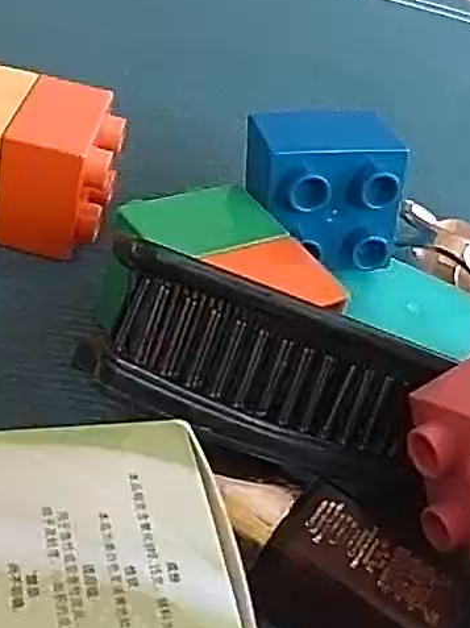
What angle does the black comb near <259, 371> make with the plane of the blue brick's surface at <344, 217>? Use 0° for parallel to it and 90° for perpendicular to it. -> 33°
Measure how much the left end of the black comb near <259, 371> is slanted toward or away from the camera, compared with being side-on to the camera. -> away from the camera by 6°
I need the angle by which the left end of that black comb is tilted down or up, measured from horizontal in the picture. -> up by 22°
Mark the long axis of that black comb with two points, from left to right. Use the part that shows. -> <86, 302> and <429, 444>
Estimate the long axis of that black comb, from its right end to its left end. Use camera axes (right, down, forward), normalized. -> x=-0.92, y=-0.35, z=0.15
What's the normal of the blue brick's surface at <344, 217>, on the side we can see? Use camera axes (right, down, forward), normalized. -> x=0.28, y=0.44, z=-0.85
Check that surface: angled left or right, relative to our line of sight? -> right
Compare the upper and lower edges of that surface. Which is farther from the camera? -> the lower edge
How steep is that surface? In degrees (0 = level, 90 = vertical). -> 73°
